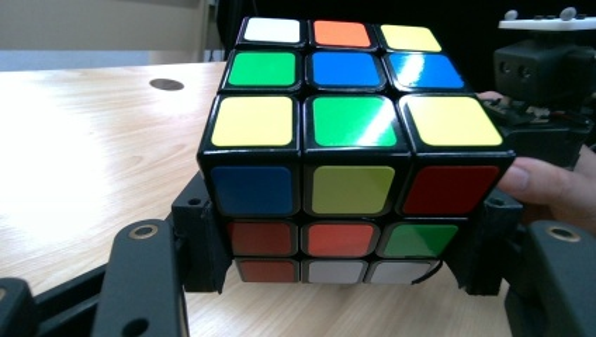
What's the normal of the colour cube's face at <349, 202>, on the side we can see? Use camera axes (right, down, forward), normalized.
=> x=-0.01, y=0.69, z=-0.73
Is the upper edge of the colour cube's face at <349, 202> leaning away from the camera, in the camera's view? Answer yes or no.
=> No.
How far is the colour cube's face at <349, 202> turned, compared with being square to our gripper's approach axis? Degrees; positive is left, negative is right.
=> 1
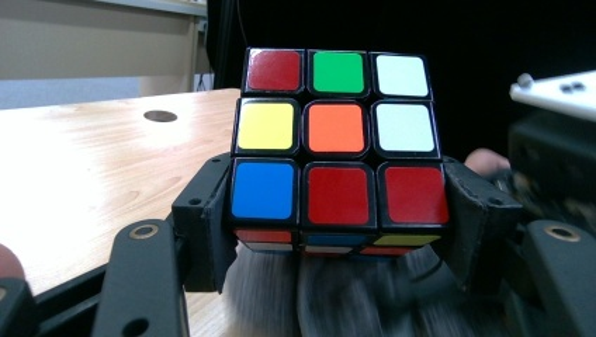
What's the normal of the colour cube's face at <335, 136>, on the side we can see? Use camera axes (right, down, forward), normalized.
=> x=-0.01, y=-0.34, z=-0.94
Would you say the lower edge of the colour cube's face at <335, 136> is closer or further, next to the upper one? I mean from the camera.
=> Closer.
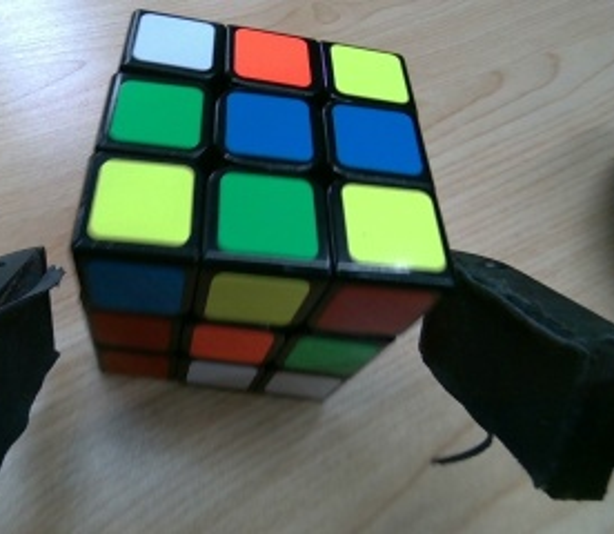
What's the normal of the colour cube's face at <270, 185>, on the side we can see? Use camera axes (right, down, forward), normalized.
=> x=0.29, y=-0.47, z=-0.83
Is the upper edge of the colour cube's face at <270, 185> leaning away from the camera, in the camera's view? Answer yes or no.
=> Yes.
